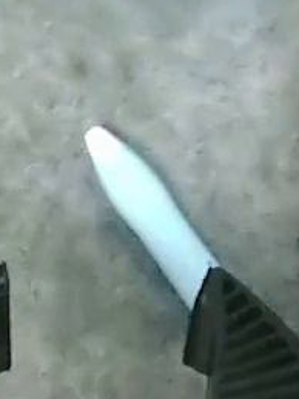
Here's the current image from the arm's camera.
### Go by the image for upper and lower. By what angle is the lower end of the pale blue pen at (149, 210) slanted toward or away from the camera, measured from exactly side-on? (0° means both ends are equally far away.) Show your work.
Ends: lower (211, 294); upper (89, 129)
Axis, upper to lower (right, down, forward): x=0.56, y=0.76, z=0.33
Result: 20 degrees away

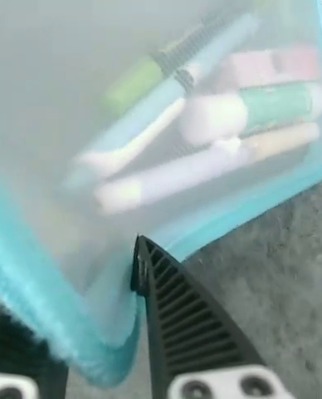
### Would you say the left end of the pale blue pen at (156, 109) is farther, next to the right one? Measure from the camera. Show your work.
Ends: left (70, 191); right (255, 14)
Axis, right to left (right, down, forward): x=-0.63, y=0.69, z=-0.36
Result: No

